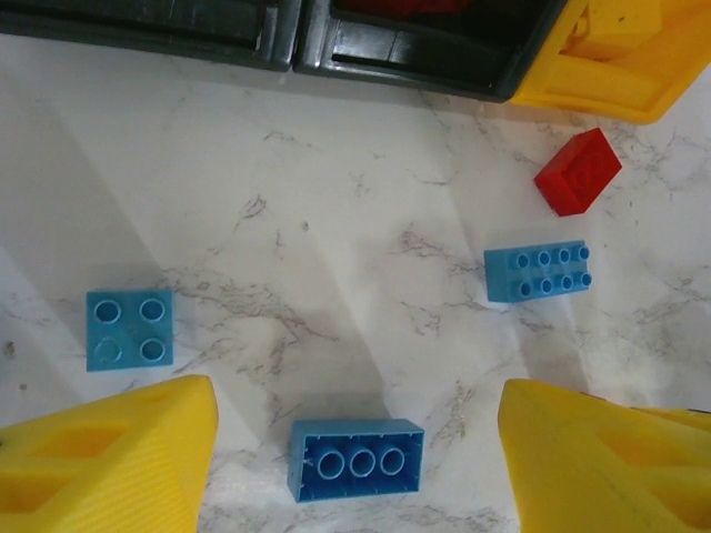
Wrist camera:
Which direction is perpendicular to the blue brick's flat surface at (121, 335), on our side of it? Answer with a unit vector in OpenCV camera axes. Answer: x=0.33, y=0.01, z=-0.95
